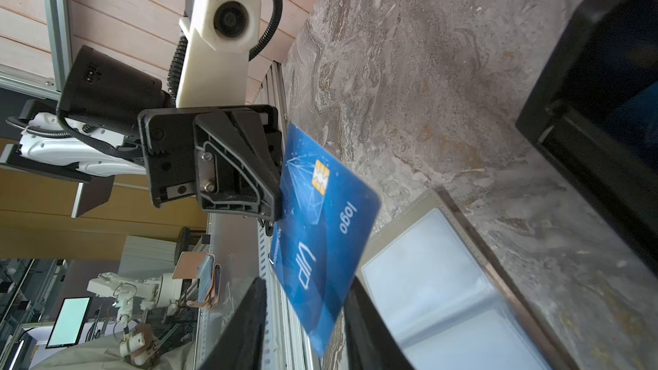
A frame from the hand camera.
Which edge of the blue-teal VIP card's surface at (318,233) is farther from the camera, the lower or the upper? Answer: The lower edge
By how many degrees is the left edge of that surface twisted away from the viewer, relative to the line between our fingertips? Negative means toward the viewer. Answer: 56
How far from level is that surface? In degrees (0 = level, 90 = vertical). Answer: 20 degrees
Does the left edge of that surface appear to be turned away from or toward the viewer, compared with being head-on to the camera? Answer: Away from the viewer
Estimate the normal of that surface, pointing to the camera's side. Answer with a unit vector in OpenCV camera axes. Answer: [-0.76, 0.19, -0.62]
